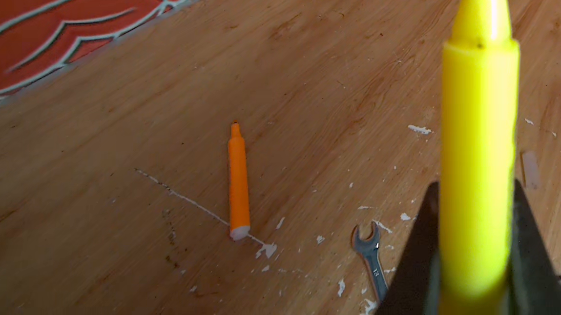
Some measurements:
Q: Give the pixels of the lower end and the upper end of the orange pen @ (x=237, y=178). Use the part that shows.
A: (x=240, y=240) and (x=235, y=121)
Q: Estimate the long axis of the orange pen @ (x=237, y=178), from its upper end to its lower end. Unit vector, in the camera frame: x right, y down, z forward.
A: [0.18, 0.83, -0.52]
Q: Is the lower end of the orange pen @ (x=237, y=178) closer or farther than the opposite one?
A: Closer
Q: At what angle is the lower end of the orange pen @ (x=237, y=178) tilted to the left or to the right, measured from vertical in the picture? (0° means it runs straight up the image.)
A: 2 degrees right
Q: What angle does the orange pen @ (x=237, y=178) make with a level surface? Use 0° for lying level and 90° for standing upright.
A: 0 degrees
